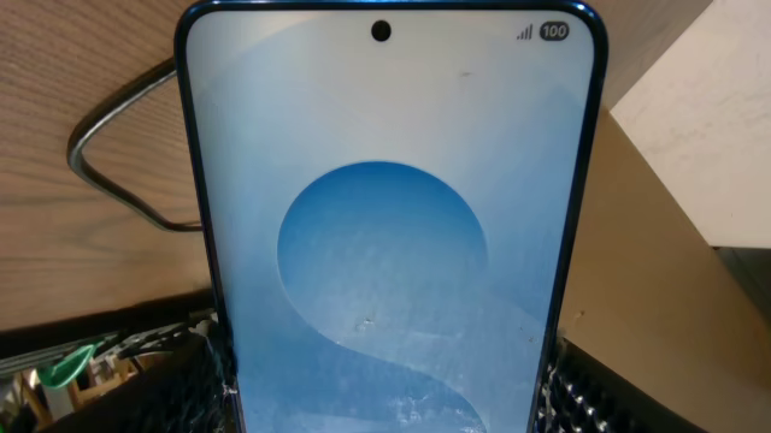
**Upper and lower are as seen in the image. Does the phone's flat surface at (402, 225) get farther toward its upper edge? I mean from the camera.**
nope

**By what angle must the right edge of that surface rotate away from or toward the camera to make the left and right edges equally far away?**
0°

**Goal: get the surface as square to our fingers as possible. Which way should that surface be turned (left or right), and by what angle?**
turn it 2° right

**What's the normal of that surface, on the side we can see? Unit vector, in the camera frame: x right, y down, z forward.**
x=-0.05, y=0.33, z=-0.94

